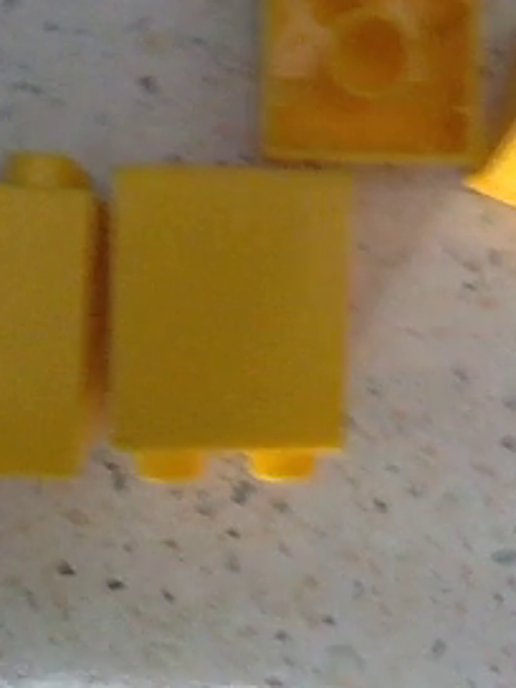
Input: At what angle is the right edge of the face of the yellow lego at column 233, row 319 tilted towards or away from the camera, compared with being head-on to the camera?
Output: away by 2 deg
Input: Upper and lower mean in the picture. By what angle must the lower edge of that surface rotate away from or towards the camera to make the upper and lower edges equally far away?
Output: turn it towards the camera by 3 deg
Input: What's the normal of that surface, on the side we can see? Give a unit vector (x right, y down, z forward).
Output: (0.06, 0.08, -0.99)
